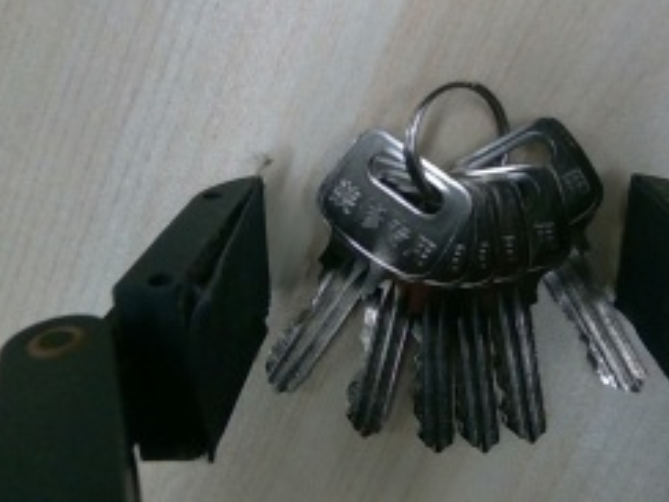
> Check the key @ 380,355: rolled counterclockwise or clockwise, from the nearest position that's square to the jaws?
Clockwise
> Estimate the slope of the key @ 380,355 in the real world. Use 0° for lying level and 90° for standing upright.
1 degree
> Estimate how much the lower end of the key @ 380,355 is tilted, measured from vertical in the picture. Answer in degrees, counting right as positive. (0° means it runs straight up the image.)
-12
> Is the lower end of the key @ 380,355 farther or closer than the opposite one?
Farther
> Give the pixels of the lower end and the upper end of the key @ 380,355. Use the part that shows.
364,435 and 395,281
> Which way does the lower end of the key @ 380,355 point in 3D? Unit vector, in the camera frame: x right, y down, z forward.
[-0.17, 0.94, 0.28]
